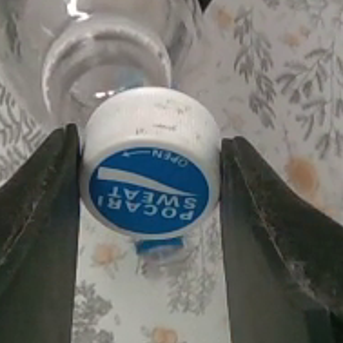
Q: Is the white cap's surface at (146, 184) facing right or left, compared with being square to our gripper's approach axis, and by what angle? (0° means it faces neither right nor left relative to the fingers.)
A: Left by 1°.
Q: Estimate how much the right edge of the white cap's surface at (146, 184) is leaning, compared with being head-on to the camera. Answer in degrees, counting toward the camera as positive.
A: 3
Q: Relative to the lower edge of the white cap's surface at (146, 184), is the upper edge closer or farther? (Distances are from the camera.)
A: Closer.
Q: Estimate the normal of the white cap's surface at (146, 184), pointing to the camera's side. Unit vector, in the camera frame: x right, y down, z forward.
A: (0.00, 0.64, -0.77)
